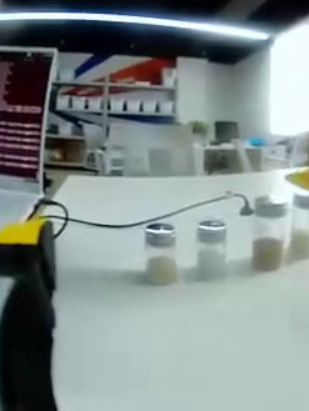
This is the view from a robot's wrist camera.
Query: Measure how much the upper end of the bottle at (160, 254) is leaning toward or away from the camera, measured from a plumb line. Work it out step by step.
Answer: Ends: upper (160, 223); lower (161, 285)
Axis, lower to upper (right, down, forward): (0.02, -0.97, -0.26)
Up: (0.01, -0.95, -0.30)
Result: Away by 3°.
